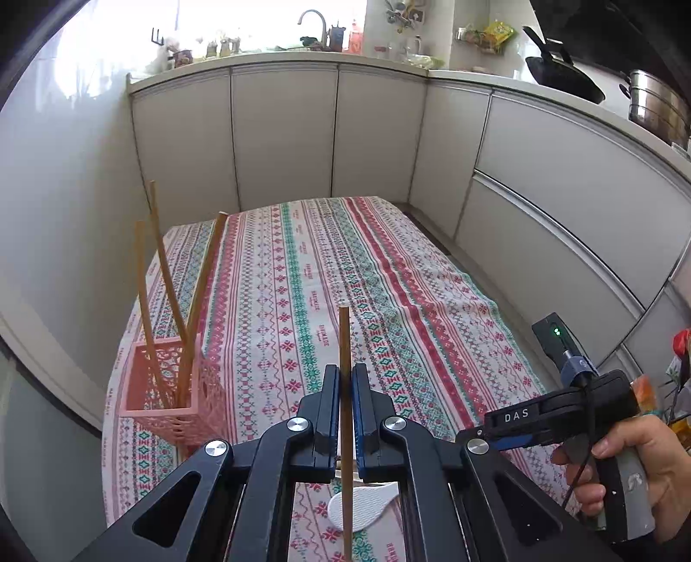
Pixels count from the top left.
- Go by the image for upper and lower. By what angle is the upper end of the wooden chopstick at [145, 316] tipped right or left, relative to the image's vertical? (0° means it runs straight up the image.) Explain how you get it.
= Ends: upper [139, 220]; lower [167, 408]
Result: 8 degrees left.
